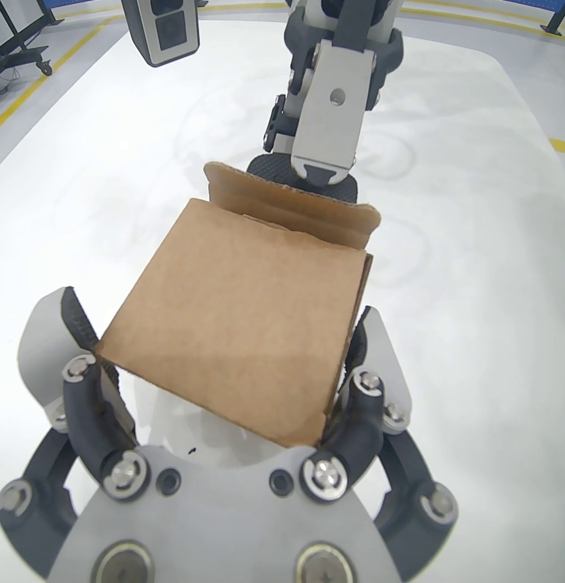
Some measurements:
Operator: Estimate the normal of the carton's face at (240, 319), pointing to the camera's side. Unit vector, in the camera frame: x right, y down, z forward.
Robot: [0.17, -0.46, -0.87]
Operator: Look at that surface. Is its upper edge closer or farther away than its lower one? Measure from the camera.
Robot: farther away
